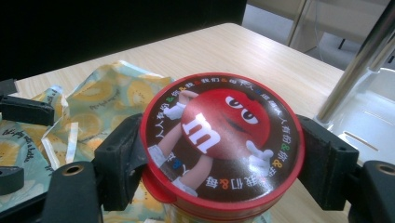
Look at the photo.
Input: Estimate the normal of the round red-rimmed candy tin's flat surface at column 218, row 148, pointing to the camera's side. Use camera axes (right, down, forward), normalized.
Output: (0.02, -0.62, -0.78)
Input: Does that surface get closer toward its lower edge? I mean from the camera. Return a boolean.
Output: True
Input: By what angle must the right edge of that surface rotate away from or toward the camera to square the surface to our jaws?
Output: Turn it 1 deg toward the camera
